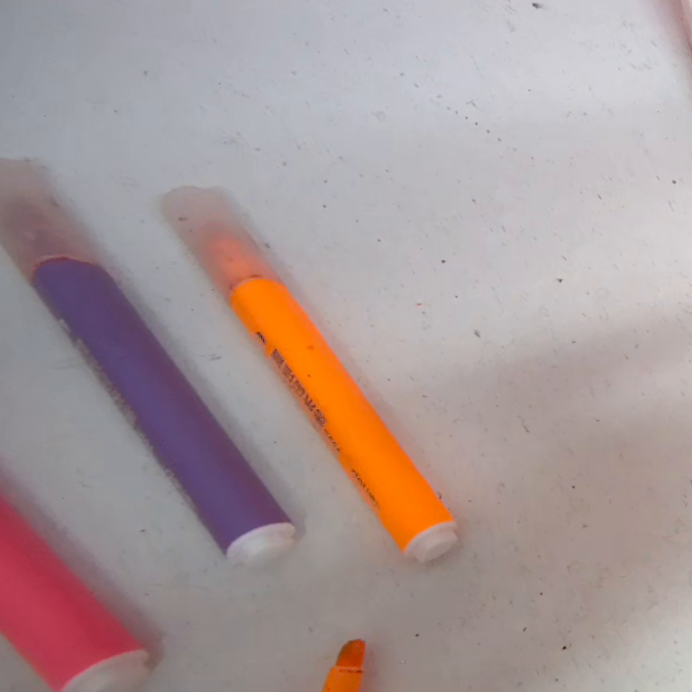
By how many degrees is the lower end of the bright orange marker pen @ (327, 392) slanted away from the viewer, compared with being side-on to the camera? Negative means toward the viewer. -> -31
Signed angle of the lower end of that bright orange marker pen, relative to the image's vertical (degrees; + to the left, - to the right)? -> -36
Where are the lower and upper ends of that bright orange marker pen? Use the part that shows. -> (444, 554) and (179, 188)
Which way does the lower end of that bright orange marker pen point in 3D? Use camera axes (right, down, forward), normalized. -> (0.43, 0.74, -0.52)
